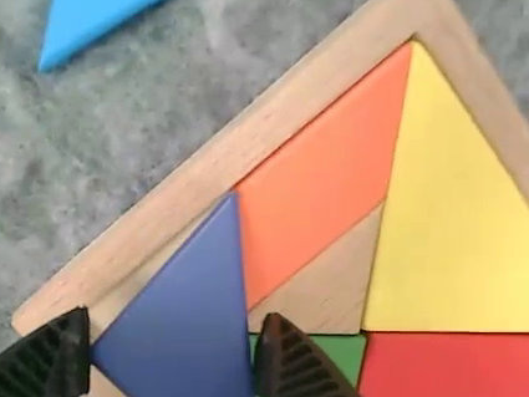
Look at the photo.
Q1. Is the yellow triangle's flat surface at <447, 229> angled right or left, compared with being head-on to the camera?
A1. Right.

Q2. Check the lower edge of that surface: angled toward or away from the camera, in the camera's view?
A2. Away.

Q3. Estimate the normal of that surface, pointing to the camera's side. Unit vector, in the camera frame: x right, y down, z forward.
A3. (0.30, 0.23, -0.93)

